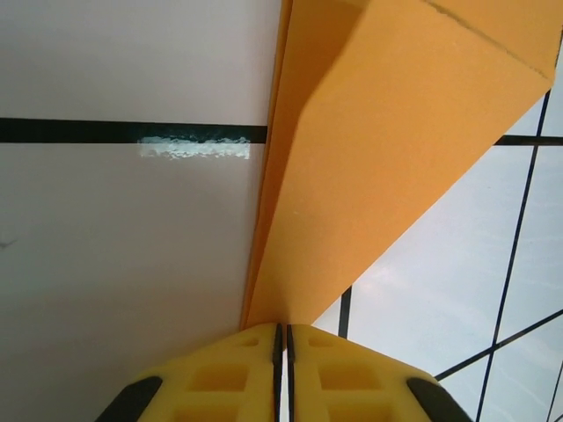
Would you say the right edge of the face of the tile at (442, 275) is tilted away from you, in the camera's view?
Yes
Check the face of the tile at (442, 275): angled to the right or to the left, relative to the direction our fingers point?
To the right
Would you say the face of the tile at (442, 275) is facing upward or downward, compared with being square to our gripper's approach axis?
Upward
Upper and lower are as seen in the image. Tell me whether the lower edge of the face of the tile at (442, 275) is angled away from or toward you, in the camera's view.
Away from me
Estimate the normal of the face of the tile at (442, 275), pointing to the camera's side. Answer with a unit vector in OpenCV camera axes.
[0.51, 0.23, -0.83]
